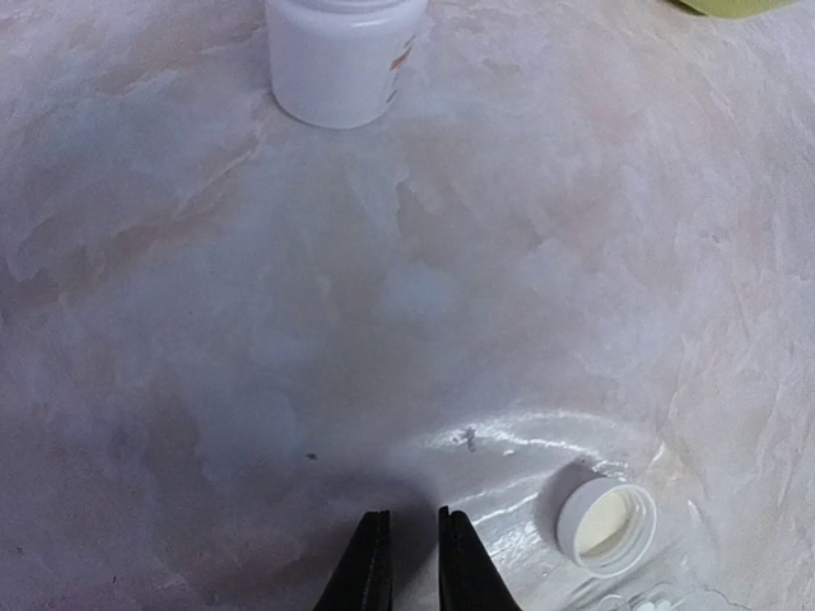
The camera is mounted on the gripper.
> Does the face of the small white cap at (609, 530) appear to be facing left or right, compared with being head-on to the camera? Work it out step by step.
Normal (right, down, forward): x=0.19, y=-0.13, z=-0.97
Result: Right.
